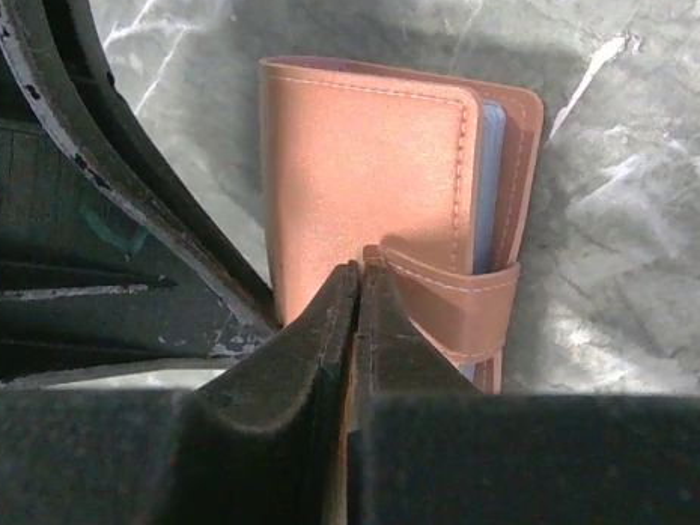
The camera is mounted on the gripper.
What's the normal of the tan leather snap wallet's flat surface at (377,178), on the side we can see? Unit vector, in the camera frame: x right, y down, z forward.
[-0.61, 0.24, -0.76]
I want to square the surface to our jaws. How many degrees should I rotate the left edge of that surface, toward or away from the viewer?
turn it 34° toward the viewer
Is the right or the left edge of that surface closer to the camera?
right
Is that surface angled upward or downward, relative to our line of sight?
down
